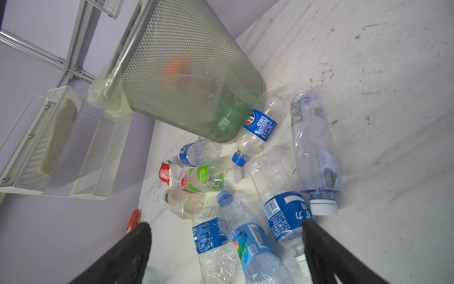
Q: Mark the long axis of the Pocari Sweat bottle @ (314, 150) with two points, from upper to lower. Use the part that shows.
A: (303, 92) and (326, 215)
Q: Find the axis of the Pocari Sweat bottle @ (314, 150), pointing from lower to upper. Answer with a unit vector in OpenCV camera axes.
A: (0.03, -0.93, 0.36)
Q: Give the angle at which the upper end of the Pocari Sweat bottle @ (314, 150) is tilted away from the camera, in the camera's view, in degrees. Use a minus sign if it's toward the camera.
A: 19
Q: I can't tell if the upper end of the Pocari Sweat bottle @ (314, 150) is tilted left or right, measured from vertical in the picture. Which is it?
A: left
